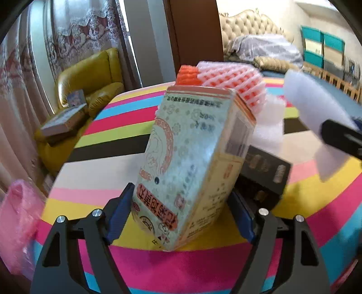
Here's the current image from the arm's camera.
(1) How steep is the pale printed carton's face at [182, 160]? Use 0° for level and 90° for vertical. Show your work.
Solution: Normal (right, down, forward): [-0.54, -0.18, -0.82]
Up: [-0.15, -0.74, -0.66]
Result: 41 degrees
